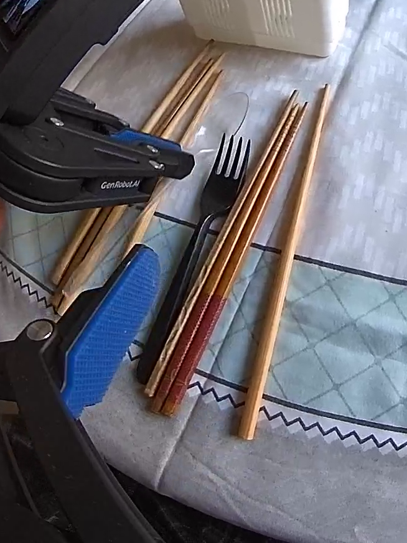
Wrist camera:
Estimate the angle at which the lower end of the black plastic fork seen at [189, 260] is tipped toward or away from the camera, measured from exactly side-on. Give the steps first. Ends: lower [140, 382]; upper [244, 138]
Axis, upper to lower (right, down, forward): (-0.39, 0.91, -0.10)
Result: 7 degrees toward the camera
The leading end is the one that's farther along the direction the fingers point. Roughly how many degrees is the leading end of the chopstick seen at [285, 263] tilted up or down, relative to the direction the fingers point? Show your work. Ends: upper [328, 85]; lower [243, 439]
Axis, lower to upper (right, down, forward): (0.30, -0.94, 0.17)
Fingers: (0.25, -0.55, 0.80)
Result: 42 degrees up
